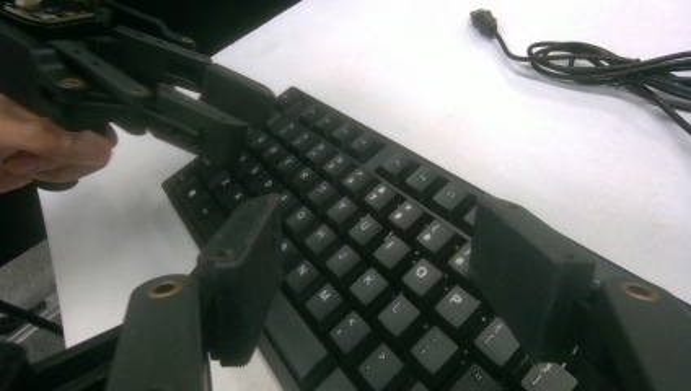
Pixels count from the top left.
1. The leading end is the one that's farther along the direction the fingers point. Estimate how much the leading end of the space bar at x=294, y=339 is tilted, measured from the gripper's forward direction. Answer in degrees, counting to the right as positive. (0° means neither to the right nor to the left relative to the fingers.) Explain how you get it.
Ends: upper x=269, y=299; lower x=320, y=381
Axis, lower to upper (right, down, forward): [-0.57, -0.49, 0.66]
Fingers: [-0.01, -0.31, 0.95]
Result: -36
